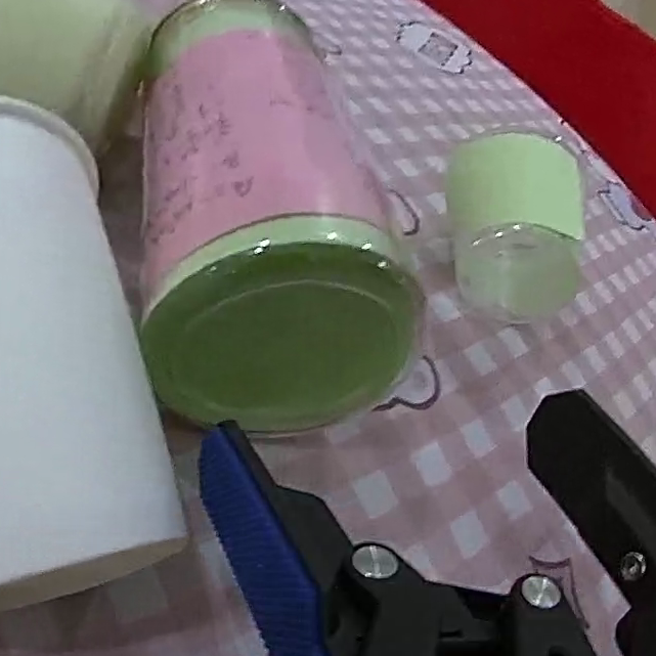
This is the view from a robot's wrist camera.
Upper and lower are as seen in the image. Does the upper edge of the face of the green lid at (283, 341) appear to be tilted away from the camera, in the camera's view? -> no
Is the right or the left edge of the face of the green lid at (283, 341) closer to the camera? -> left
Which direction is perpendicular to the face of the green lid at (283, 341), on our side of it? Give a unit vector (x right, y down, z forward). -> (0.21, 0.73, -0.65)
